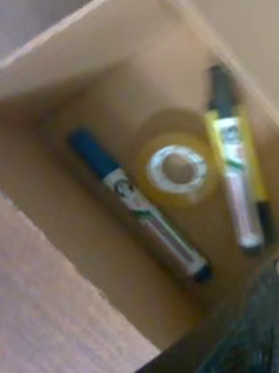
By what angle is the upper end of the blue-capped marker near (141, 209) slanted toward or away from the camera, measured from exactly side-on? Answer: 3 deg away from the camera
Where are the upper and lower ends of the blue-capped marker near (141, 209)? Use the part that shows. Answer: (73, 132) and (205, 280)
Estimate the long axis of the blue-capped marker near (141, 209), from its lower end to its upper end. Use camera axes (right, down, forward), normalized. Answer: (-0.62, -0.78, 0.08)
